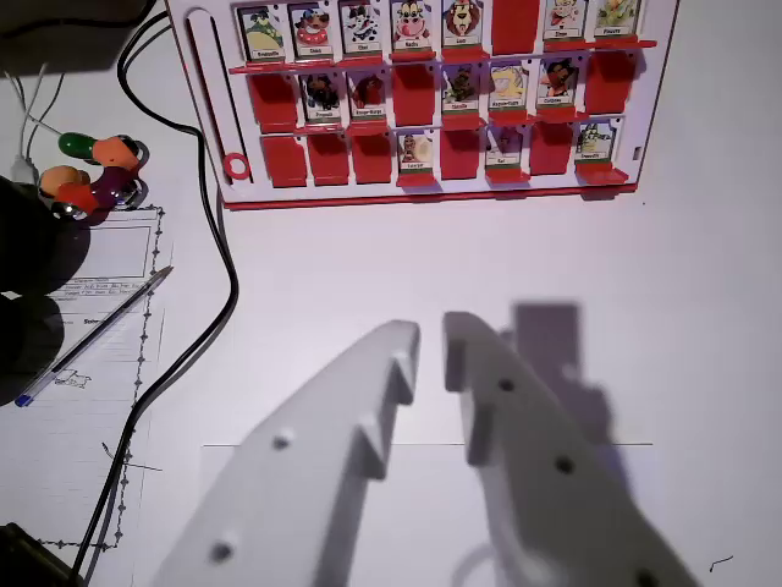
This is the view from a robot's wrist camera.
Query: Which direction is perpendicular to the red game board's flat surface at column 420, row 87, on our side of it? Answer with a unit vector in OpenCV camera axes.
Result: (-0.03, 0.53, -0.85)
